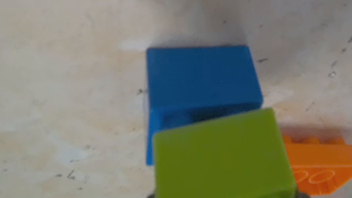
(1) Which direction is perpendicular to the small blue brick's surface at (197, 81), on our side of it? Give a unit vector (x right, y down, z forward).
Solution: (0.04, -0.47, -0.88)
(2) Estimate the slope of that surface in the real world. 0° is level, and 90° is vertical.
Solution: 87 degrees
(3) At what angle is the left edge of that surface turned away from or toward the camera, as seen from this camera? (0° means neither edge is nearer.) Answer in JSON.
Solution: {"direction": "toward", "degrees": 6}
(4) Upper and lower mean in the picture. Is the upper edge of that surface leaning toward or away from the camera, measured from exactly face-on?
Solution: away
